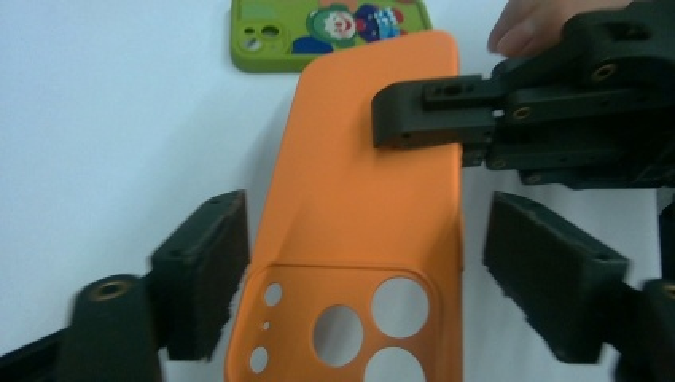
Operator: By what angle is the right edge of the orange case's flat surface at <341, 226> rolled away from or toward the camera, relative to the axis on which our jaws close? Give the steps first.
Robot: Normal (right, down, forward): (-0.28, -0.44, -0.85)
Line between the fingertips: (1.00, 0.01, 0.00)
Result: Toward by 17 degrees.
